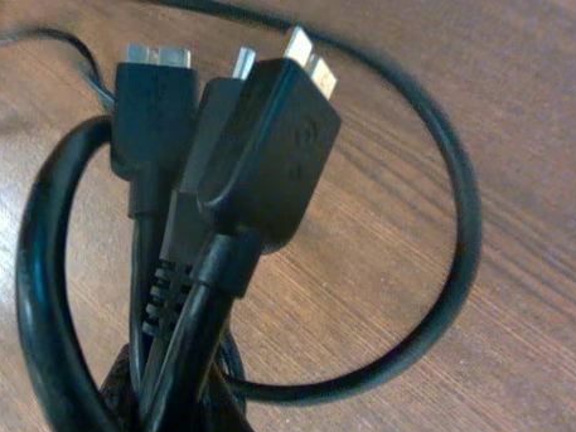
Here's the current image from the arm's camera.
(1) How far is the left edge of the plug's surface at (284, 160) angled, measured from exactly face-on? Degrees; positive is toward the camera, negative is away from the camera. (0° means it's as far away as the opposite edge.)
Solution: 43
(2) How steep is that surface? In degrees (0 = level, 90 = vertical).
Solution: 45 degrees
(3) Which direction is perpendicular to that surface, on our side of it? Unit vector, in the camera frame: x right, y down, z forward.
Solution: (0.69, 0.12, -0.72)
